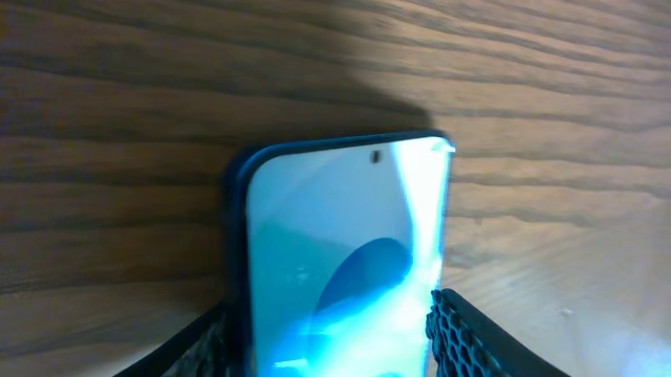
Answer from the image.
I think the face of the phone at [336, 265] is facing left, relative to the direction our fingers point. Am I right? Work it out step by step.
Normal (right, down, forward): (0.46, 0.18, -0.87)
Fingers: (0.01, -0.44, 0.90)
Result: no
